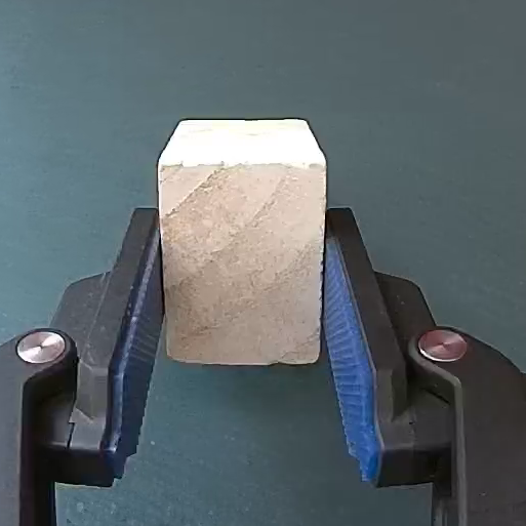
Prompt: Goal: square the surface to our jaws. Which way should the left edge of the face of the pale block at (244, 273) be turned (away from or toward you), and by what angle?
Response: turn it toward me by 1 deg

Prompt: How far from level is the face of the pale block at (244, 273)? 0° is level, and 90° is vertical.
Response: 49 deg

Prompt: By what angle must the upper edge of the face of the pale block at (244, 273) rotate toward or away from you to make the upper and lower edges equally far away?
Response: turn it away from me by 25 deg

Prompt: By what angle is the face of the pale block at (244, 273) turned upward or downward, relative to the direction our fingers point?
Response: upward by 9 deg

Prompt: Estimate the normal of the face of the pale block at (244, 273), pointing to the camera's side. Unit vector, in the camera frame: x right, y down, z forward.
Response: (0.02, 0.41, -0.91)

